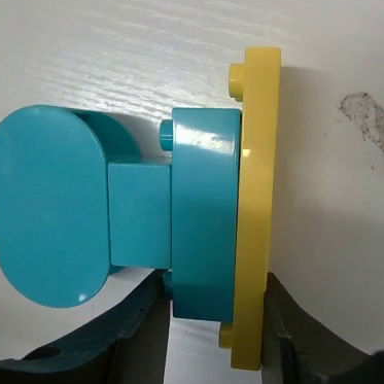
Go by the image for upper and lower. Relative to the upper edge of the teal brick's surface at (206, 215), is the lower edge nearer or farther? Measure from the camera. Farther
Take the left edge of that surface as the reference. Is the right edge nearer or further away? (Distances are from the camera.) Nearer
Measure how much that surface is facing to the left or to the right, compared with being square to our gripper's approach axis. 6° left
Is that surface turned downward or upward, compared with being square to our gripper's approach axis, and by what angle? 37° up
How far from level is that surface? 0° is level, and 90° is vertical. 3°
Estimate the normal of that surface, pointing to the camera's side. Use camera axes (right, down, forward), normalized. (-0.18, 0.13, -0.97)
